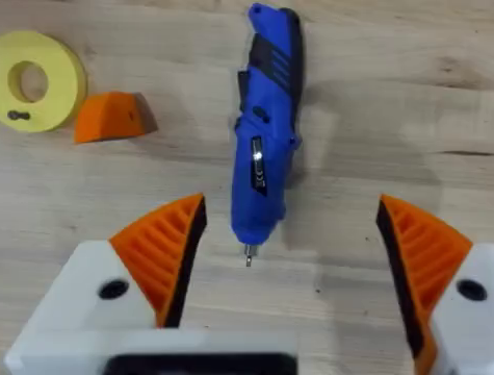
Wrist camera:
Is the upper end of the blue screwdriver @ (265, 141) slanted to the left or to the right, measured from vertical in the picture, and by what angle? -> To the right by 7 degrees
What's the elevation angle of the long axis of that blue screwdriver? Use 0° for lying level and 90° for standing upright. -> 3 degrees
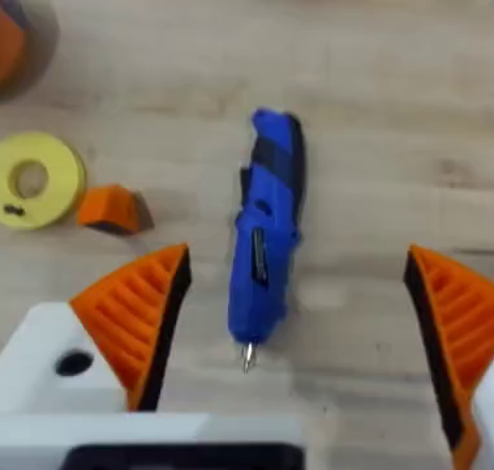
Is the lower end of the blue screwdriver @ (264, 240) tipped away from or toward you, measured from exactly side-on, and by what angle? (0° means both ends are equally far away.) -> Toward me by 9 degrees
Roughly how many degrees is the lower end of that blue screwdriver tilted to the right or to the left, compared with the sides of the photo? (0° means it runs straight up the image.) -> To the left by 9 degrees
